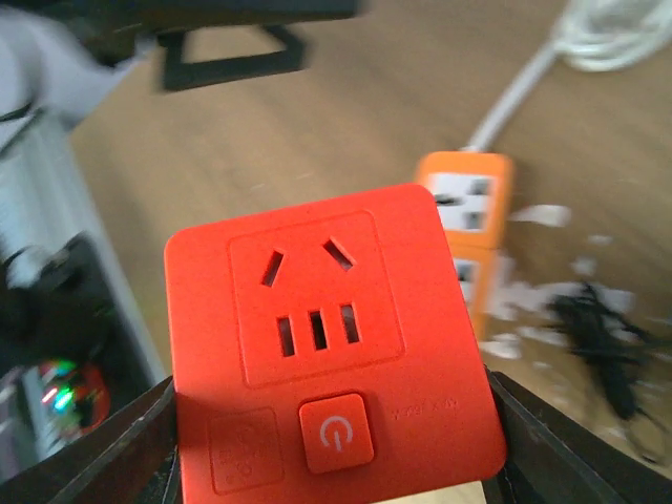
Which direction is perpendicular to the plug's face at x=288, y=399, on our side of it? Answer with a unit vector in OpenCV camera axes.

x=-0.06, y=-0.29, z=-0.96

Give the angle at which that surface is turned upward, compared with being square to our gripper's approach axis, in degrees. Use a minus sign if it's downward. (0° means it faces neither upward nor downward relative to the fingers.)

43

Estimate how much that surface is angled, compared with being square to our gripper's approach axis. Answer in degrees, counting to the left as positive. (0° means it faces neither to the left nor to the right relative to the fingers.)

3

